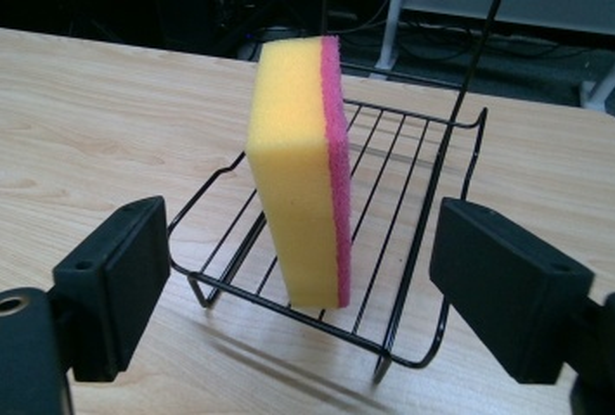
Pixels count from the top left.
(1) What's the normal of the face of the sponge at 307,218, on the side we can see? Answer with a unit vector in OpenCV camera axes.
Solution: x=0.00, y=0.74, z=-0.67
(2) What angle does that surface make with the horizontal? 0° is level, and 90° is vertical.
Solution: 88°
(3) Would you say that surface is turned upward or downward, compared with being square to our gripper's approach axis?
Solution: Down
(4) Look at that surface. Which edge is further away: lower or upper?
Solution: Lower
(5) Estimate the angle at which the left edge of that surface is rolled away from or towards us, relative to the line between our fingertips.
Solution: Away by 4°
